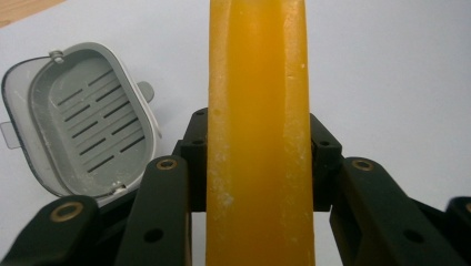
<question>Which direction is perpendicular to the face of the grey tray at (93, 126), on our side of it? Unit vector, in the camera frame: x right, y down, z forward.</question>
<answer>x=-0.13, y=-0.13, z=-0.98</answer>
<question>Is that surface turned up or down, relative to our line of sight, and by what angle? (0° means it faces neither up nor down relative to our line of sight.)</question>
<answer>11° up</answer>
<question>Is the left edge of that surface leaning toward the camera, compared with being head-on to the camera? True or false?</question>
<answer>False</answer>
